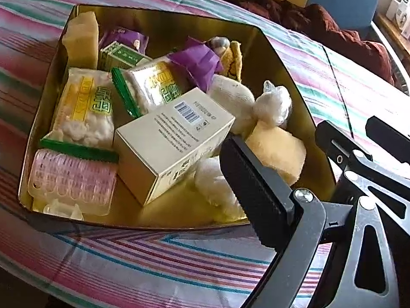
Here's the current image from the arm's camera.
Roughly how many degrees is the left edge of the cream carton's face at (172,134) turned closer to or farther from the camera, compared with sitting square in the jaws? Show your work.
Normal (right, down, forward): x=0.33, y=-0.57, z=-0.75
Line between the fingertips: x=0.93, y=-0.06, z=0.36
Result: 4° closer
